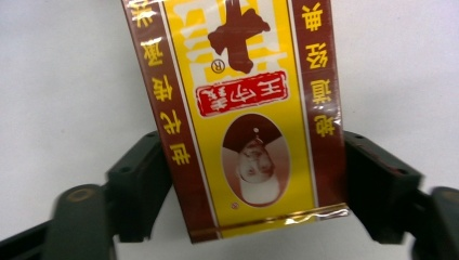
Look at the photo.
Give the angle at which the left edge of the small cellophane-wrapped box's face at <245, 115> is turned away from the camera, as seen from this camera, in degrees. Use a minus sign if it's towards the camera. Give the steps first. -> Normal (right, down, forward): x=0.01, y=0.26, z=-0.96
Result: -4
